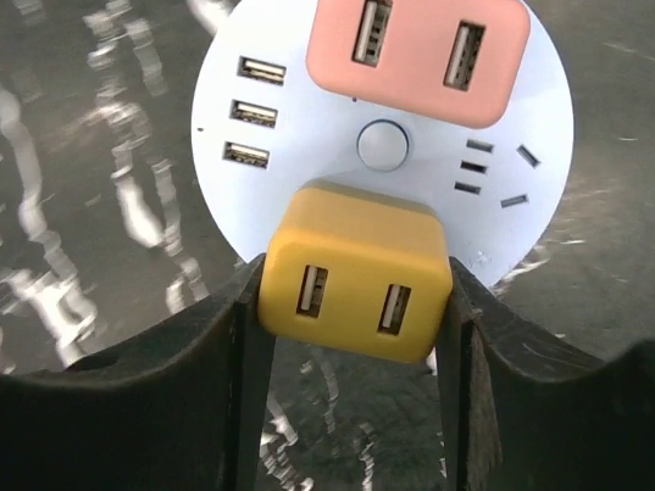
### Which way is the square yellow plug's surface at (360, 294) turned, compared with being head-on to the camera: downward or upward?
down

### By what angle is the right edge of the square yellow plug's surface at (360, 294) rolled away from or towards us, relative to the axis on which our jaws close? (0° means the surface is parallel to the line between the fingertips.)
towards by 1 degree

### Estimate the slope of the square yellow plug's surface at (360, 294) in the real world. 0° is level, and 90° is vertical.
5 degrees

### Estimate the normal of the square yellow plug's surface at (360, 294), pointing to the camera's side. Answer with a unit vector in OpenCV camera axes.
(-0.10, 0.33, -0.94)

